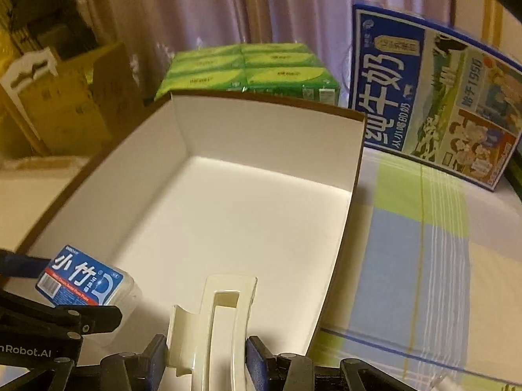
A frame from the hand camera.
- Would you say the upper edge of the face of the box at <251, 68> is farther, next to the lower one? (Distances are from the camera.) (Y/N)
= Y
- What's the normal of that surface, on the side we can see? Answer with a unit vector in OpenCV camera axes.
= x=-0.02, y=-0.70, z=-0.72
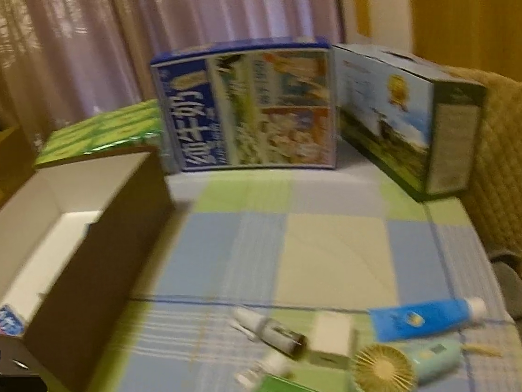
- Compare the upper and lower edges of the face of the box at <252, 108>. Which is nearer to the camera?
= the upper edge
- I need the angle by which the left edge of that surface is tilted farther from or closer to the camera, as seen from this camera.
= 6° farther from the camera
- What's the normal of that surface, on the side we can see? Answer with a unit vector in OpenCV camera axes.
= x=-0.10, y=0.57, z=-0.82
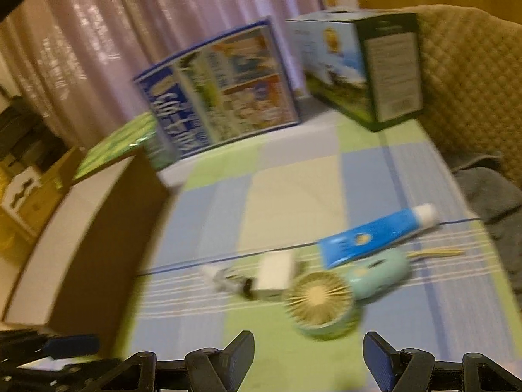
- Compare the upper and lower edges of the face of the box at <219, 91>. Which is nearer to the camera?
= the upper edge
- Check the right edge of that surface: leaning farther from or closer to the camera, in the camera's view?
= closer to the camera
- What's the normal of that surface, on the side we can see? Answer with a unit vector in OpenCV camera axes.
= x=-0.08, y=0.68, z=-0.73
